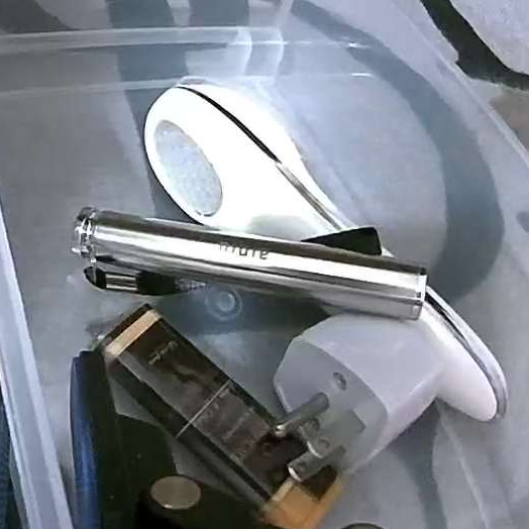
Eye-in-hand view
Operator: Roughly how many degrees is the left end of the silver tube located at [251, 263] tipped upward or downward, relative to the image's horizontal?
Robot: upward by 10 degrees
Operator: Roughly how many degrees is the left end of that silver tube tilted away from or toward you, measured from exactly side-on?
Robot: away from me by 4 degrees
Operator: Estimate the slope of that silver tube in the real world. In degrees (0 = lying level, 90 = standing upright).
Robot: 14 degrees
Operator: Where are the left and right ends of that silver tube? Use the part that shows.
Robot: [74, 231] and [426, 293]
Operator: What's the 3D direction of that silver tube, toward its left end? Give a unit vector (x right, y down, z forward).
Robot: [-0.98, -0.18, 0.05]
